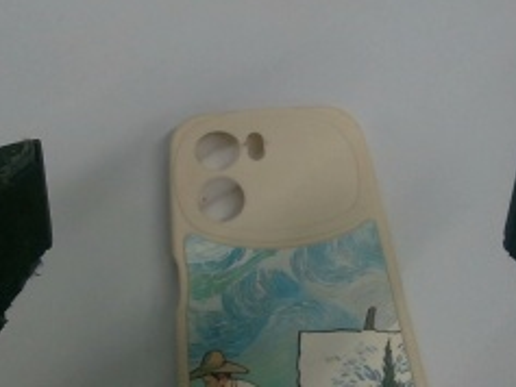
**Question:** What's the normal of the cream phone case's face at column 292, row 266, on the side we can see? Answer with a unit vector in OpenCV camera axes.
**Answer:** x=0.09, y=-0.38, z=-0.92

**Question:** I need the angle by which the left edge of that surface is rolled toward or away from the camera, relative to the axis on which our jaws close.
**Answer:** 3° toward the camera

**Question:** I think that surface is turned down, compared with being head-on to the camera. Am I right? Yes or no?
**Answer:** No

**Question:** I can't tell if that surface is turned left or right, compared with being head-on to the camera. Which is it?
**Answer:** Right

